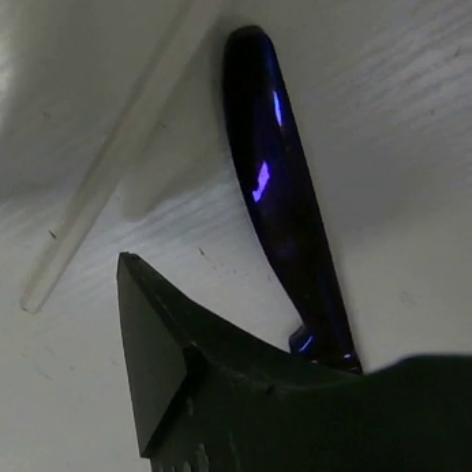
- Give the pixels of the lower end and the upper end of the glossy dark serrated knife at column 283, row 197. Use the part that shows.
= column 336, row 375 and column 232, row 31
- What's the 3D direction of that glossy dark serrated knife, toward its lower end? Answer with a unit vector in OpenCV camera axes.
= [0.26, 0.75, 0.61]
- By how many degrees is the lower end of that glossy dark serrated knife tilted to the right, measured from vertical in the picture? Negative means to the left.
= 17
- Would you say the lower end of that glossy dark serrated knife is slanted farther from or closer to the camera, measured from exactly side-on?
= farther
